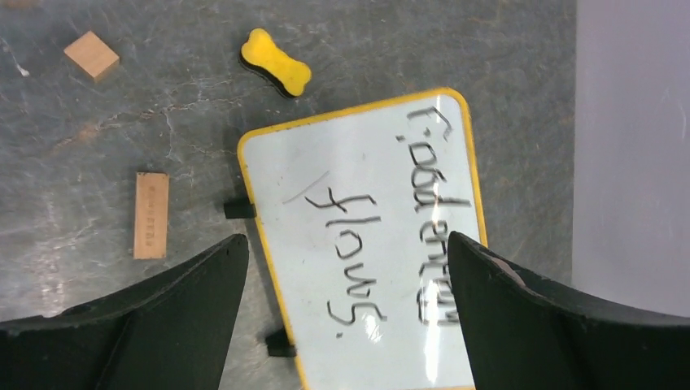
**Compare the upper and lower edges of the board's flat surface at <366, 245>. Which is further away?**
the lower edge

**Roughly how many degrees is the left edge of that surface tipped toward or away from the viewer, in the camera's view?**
6 degrees away from the viewer

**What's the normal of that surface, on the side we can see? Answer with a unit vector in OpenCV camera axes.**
(-0.16, 0.23, -0.96)

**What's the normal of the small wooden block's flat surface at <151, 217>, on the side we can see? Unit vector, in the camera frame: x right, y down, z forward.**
(0.55, 0.05, -0.83)

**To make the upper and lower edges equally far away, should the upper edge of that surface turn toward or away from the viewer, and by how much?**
turn it 6 degrees away from the viewer

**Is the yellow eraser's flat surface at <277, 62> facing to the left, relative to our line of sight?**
no

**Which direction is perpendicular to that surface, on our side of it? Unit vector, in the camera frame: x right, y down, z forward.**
(0.52, 0.08, -0.85)

